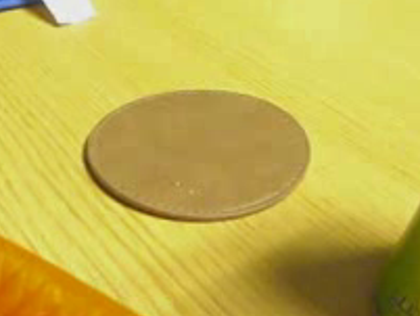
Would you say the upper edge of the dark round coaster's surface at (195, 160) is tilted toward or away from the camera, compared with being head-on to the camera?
away from the camera
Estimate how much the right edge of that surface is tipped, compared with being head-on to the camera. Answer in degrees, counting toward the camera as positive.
-7
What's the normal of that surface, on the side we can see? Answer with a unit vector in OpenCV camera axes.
x=0.09, y=-0.79, z=-0.61
